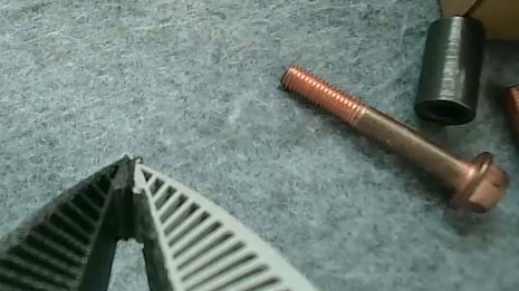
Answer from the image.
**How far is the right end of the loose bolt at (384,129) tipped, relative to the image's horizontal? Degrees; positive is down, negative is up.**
30

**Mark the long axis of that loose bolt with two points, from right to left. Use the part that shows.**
(501,198) and (284,71)

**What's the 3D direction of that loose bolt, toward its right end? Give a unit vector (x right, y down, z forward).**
x=0.82, y=0.55, z=-0.15

